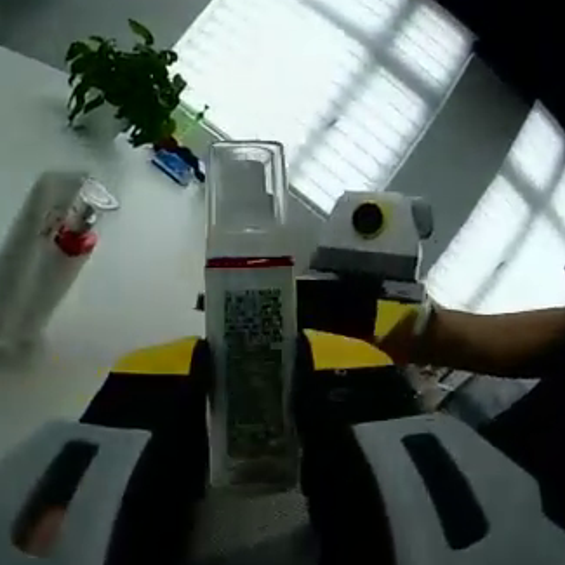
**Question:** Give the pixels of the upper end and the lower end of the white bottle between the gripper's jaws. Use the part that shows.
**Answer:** (245, 141) and (255, 490)

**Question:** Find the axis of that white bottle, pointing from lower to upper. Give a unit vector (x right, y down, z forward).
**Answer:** (-0.05, -1.00, 0.05)

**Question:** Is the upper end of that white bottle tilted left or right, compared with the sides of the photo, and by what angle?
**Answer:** 2 degrees left.

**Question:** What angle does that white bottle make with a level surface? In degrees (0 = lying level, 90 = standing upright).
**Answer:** 44 degrees.

